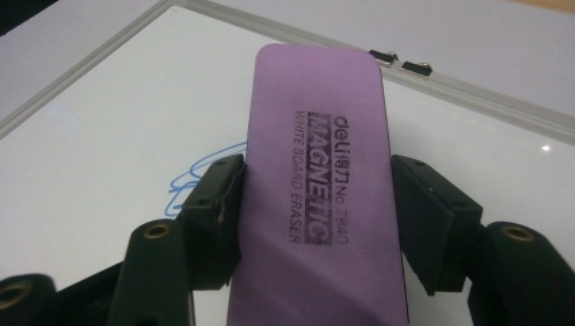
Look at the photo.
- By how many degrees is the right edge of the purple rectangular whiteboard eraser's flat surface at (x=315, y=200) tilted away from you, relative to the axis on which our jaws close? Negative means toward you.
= 0
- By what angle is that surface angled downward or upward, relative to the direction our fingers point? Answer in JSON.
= {"direction": "up", "degrees": 41}
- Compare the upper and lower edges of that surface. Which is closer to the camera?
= lower
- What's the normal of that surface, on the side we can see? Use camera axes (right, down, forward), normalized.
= [0.02, -0.39, -0.92]
